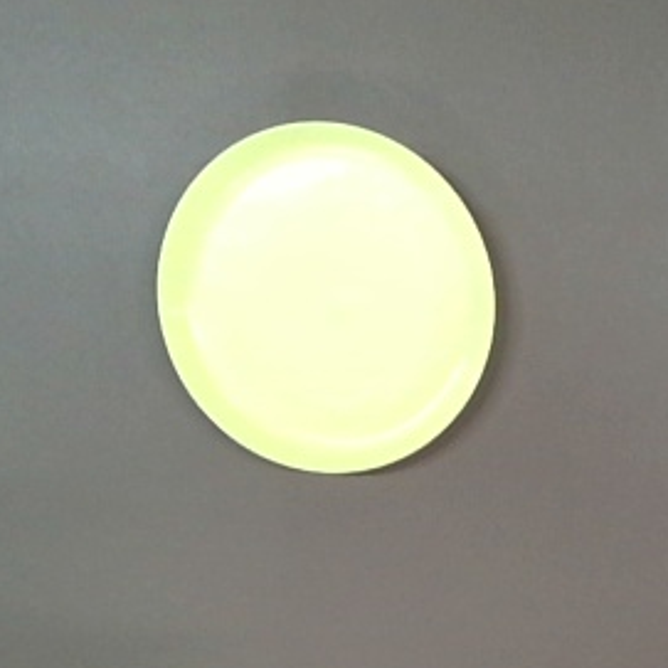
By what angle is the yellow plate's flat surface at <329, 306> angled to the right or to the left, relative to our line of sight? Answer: left by 12 degrees
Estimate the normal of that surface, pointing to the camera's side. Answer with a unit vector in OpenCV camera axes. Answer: (-0.21, 0.02, -0.98)
